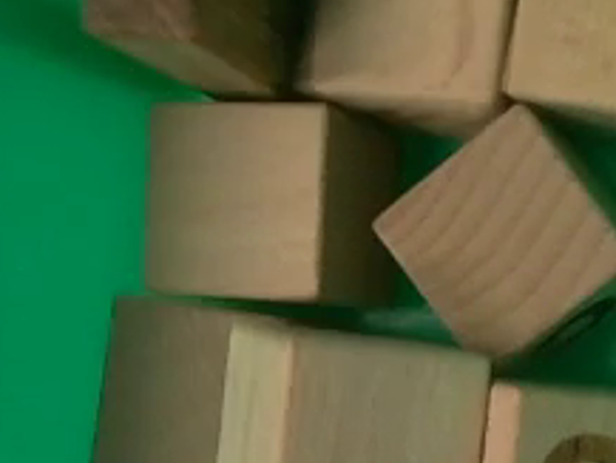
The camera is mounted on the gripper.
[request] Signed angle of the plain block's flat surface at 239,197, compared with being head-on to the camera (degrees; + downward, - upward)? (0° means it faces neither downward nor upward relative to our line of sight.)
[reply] -11
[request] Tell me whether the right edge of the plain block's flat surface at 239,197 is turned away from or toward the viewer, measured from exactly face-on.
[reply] Toward the viewer.
